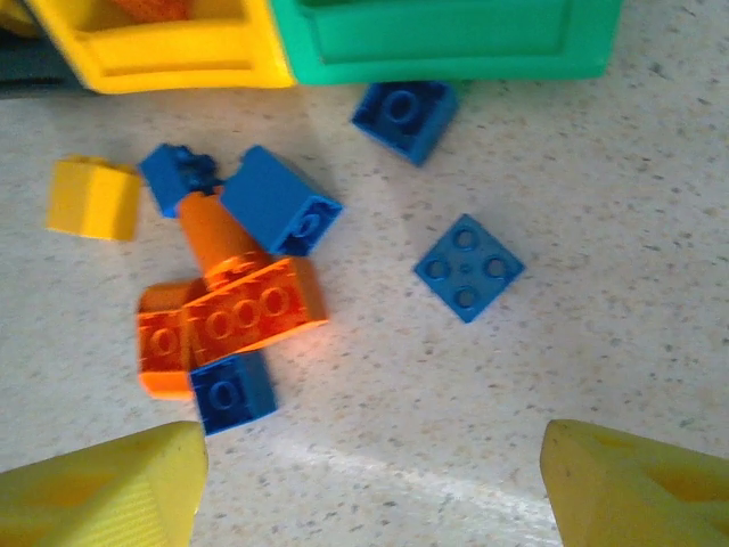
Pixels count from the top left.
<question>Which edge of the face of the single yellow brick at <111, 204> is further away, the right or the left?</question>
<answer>the right edge</answer>
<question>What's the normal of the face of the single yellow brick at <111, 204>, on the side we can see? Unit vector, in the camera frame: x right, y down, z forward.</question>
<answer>x=0.91, y=0.18, z=-0.37</answer>
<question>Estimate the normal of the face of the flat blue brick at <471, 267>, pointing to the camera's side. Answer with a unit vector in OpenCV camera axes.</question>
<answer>x=-0.35, y=-0.06, z=-0.93</answer>
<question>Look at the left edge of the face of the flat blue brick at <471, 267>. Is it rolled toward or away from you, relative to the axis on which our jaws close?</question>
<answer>away from me</answer>
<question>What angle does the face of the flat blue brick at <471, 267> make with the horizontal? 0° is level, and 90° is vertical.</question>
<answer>2 deg</answer>
